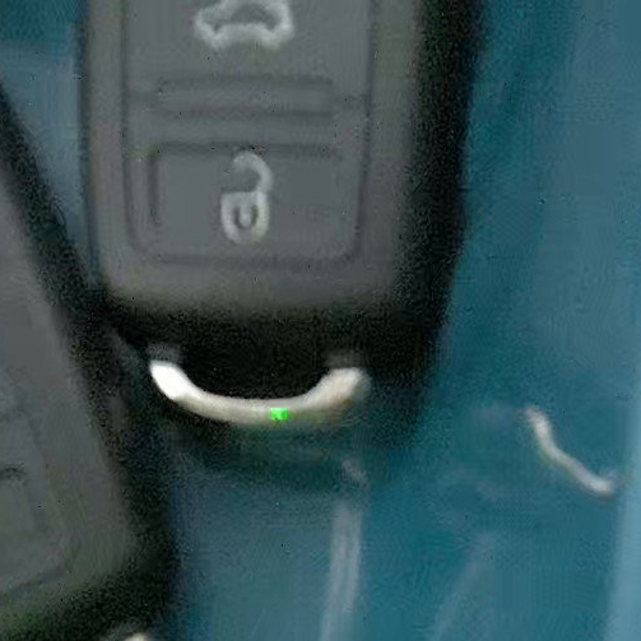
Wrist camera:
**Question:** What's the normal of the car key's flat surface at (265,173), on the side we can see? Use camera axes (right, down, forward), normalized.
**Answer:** [-0.11, -0.40, -0.91]

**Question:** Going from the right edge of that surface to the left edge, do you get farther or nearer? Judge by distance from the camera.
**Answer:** Farther.

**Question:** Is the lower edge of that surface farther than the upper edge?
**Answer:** Nope.

